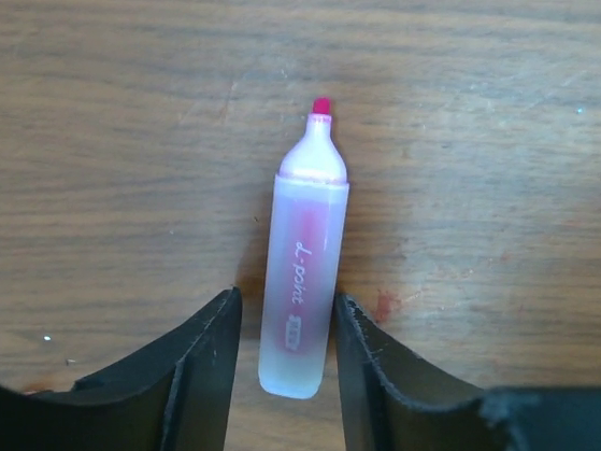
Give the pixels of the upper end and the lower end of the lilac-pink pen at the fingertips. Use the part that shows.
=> (320, 97) and (289, 398)
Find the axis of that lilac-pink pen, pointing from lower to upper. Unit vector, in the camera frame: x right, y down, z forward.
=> x=0.10, y=-0.97, z=-0.21
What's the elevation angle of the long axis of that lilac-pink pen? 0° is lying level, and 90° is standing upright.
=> 3°.
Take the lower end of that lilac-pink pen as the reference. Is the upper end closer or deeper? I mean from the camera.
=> Closer.
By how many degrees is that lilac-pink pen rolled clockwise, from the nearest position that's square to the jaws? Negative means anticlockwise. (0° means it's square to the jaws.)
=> 6
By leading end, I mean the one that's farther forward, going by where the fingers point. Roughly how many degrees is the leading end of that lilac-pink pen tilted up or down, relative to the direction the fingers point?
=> Up by 55°.
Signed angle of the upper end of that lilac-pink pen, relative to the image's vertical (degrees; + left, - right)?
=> -6
